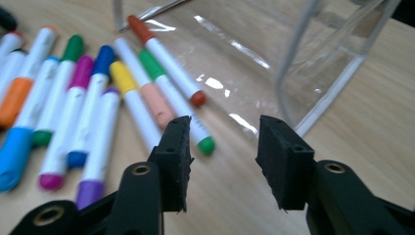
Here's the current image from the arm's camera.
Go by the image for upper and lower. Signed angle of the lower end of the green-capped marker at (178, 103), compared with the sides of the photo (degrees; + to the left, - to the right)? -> -36
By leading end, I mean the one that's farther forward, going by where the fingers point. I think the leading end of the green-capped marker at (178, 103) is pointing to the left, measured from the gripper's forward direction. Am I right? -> Yes
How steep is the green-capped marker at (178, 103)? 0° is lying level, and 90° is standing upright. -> 4°
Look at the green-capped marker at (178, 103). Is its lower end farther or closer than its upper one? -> Closer
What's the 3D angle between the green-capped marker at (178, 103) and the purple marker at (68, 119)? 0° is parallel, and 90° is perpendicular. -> 29°
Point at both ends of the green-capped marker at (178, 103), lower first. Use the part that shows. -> (214, 151) and (141, 51)
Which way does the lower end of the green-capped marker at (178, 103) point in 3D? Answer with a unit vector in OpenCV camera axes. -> (0.57, 0.74, -0.37)
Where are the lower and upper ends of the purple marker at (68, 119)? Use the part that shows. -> (47, 189) and (87, 56)
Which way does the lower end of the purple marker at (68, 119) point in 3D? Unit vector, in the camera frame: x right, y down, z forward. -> (0.11, 0.83, -0.55)
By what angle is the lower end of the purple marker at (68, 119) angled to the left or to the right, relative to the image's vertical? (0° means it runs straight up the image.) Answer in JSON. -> {"direction": "left", "degrees": 17}
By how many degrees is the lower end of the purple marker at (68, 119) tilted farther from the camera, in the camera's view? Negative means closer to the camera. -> -34
